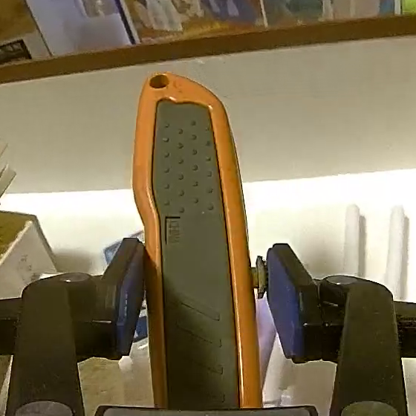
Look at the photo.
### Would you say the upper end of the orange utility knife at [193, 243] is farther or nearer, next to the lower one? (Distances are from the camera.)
farther

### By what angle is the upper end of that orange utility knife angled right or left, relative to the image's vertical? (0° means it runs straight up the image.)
left by 5°

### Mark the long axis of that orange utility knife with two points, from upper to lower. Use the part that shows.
[180, 71] and [208, 413]

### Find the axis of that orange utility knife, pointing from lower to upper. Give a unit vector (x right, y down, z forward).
x=-0.09, y=-0.88, z=0.47

